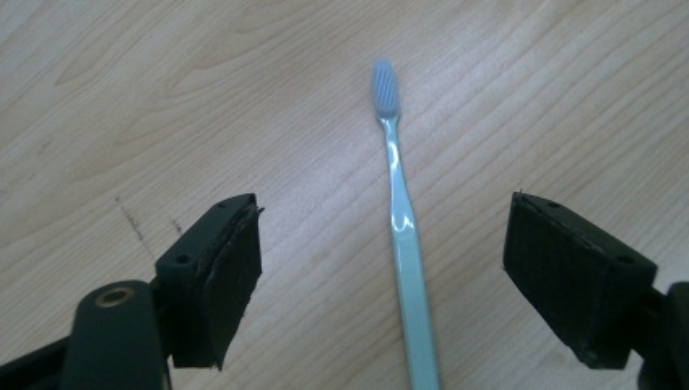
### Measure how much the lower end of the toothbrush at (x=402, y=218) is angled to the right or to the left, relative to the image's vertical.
Right by 8 degrees.

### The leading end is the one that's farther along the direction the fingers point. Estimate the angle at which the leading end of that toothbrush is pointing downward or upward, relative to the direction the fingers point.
Up by 66 degrees.

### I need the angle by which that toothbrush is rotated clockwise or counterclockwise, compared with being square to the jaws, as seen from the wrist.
CCW by 7 degrees.

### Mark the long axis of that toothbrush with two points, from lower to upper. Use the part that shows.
(x=425, y=389) and (x=380, y=60)

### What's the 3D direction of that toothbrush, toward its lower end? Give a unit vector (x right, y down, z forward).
(0.12, 0.99, -0.11)

